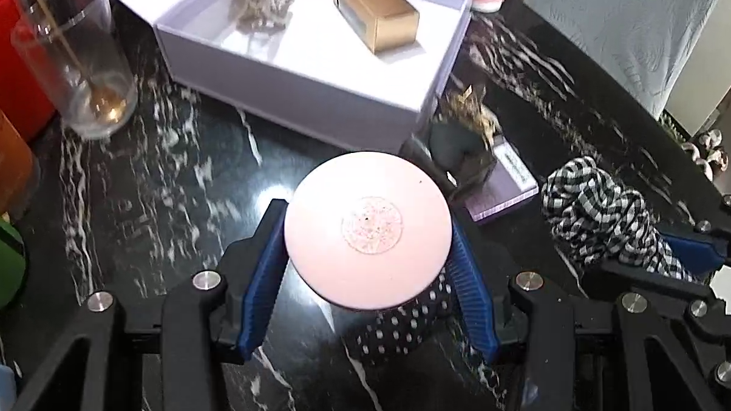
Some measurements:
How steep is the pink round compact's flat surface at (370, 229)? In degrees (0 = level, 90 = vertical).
8°.
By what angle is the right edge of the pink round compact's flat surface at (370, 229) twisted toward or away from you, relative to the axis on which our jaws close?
1° away from me.
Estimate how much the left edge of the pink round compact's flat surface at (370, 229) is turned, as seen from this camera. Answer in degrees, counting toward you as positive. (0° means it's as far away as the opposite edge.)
3
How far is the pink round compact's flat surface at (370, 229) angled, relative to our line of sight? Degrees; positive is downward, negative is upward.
-15
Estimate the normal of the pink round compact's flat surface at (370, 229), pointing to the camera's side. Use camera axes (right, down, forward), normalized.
x=0.04, y=-0.33, z=-0.94
